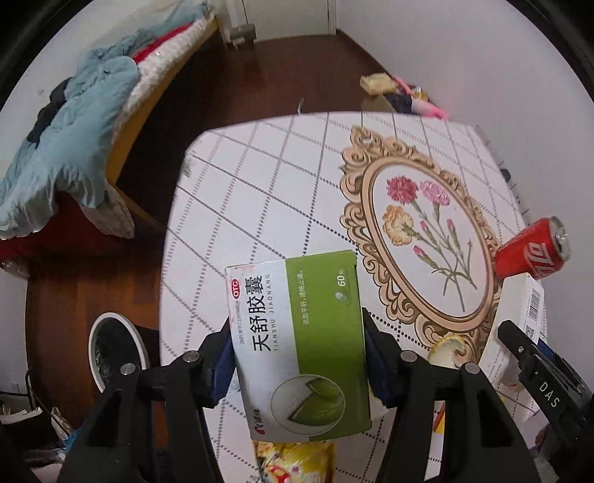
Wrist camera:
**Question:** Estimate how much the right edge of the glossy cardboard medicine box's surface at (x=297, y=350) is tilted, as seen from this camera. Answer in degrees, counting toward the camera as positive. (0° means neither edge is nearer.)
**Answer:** 5

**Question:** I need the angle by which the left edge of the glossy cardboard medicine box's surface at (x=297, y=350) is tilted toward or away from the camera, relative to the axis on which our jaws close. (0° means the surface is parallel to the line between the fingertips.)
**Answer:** 5° away

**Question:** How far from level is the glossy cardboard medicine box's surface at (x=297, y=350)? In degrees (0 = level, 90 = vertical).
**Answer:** 5°

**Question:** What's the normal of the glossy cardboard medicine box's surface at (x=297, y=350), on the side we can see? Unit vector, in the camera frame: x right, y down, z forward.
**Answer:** x=-0.09, y=-0.31, z=-0.95

